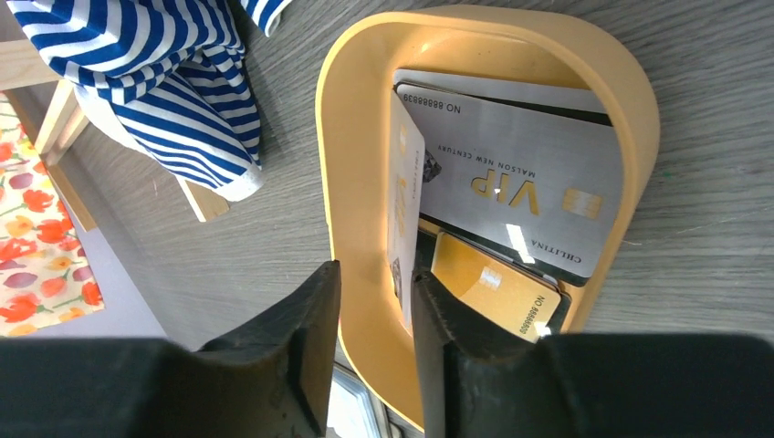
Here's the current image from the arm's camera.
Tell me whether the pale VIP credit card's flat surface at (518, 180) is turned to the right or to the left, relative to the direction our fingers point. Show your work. Normal (right, down, forward): (-0.61, 0.39, -0.69)
Fingers: (-0.01, -0.76, 0.65)
Result: To the left
